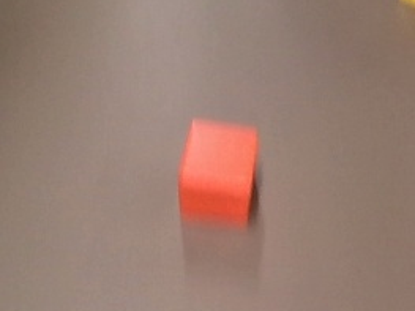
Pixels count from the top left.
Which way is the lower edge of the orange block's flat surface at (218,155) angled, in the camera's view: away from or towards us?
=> Towards.
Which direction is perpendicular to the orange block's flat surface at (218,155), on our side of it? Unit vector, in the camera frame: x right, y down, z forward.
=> (0.01, -0.59, -0.80)
